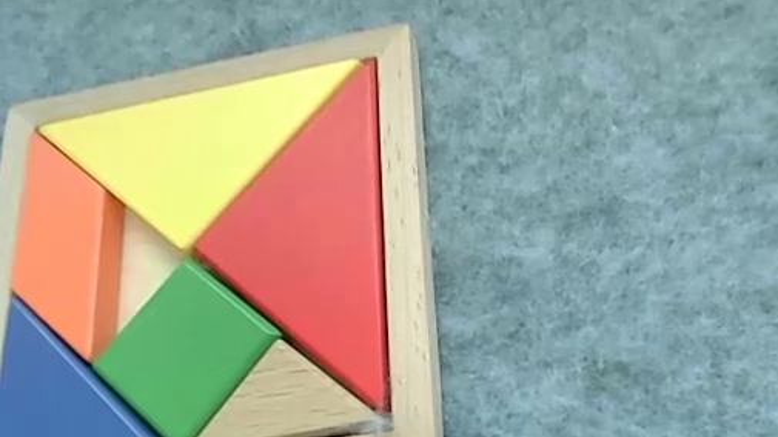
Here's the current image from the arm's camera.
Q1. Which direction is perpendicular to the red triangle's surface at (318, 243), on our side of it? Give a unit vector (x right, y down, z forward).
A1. [-0.31, -0.46, -0.83]

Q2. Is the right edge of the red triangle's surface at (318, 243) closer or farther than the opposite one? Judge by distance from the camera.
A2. closer

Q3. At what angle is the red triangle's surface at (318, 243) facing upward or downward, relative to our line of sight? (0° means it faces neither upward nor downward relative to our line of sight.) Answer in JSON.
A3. {"direction": "up", "degrees": 27}

